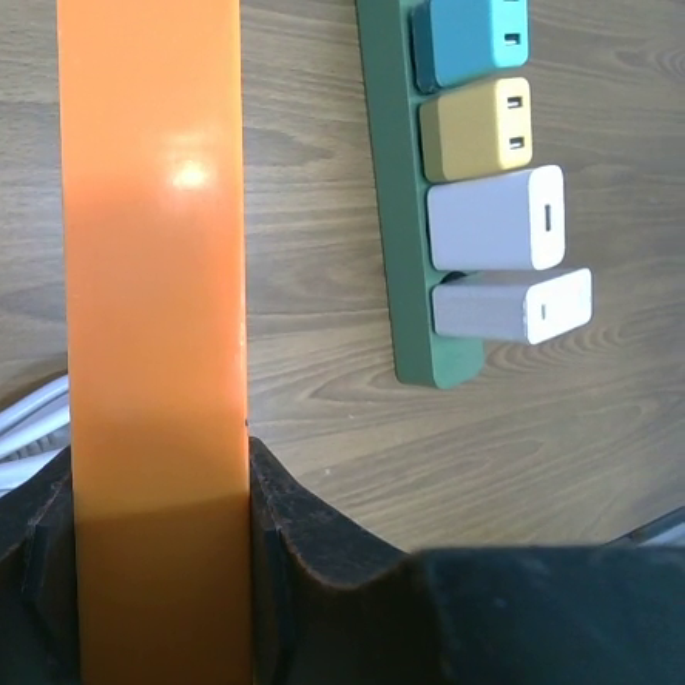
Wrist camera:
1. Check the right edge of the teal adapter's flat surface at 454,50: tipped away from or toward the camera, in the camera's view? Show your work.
Normal (right, down, forward): x=-0.69, y=0.26, z=-0.67
Result: toward
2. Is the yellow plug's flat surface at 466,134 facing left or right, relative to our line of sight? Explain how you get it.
Normal (right, down, forward): x=-0.69, y=0.26, z=-0.67
Result: left
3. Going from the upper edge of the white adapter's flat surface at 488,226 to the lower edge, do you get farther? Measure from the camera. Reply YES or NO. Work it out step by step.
Normal (right, down, forward): x=-0.72, y=0.27, z=-0.63
Result: YES
